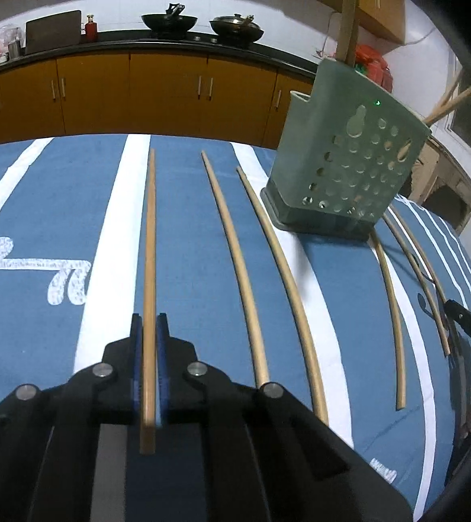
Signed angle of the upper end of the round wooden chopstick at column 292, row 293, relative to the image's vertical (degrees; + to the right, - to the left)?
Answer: -18
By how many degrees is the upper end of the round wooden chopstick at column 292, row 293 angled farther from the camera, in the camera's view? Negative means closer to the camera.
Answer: 35
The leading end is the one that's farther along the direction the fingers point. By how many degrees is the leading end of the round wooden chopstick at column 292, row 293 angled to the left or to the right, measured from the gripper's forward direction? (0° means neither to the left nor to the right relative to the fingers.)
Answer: to the right by 1 degree
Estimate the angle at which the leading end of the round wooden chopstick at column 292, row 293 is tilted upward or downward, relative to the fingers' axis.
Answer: upward by 36 degrees
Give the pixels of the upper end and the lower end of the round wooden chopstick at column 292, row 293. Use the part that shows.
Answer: column 237, row 167 and column 321, row 426
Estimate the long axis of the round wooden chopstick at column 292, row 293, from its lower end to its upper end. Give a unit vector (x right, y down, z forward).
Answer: [-0.21, -0.78, 0.60]
